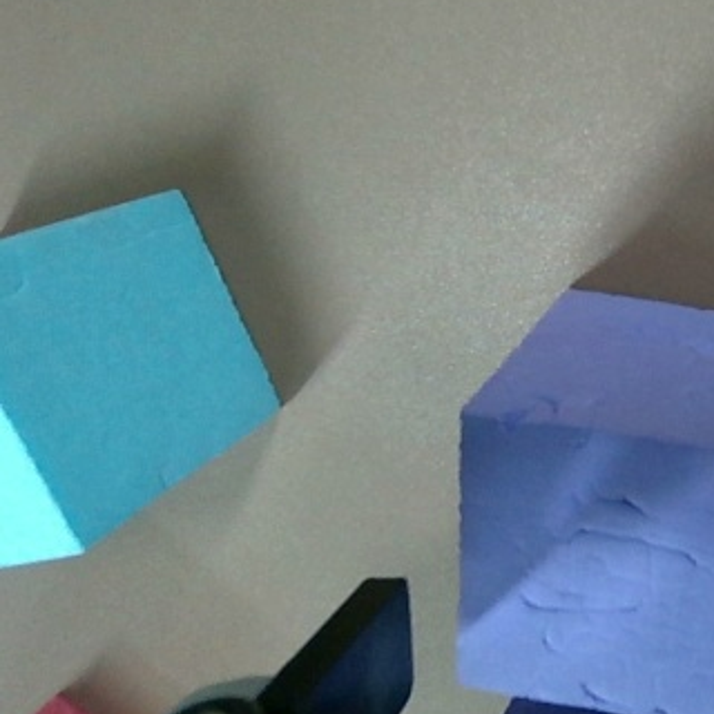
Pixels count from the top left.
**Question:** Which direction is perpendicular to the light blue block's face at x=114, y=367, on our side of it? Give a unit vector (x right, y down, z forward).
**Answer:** [0.78, -0.16, -0.60]

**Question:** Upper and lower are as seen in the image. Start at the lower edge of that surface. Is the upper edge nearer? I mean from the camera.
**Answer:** nope

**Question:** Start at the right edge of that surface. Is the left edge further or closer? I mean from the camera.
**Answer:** closer

